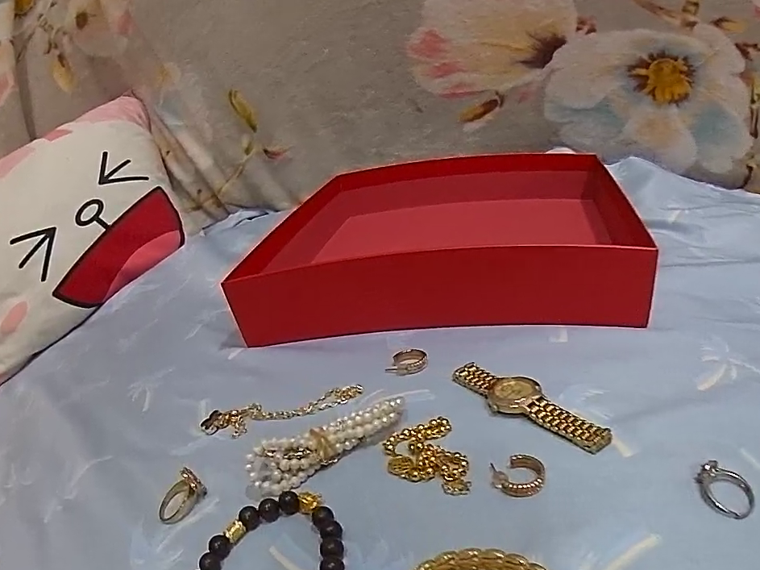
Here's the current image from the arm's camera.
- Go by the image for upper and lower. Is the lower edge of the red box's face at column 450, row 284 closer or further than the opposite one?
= Further
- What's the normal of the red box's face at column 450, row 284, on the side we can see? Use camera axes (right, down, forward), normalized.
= [-0.22, 0.43, -0.88]
